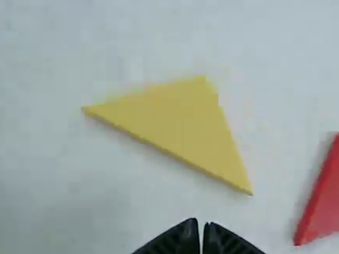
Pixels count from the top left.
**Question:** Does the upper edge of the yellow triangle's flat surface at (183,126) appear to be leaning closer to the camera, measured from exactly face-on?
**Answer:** No.

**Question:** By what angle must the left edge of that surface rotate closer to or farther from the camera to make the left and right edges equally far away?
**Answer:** Turn it 1° closer to the camera.

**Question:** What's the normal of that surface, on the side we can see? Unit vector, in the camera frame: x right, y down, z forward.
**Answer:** x=-0.05, y=-0.28, z=-0.96

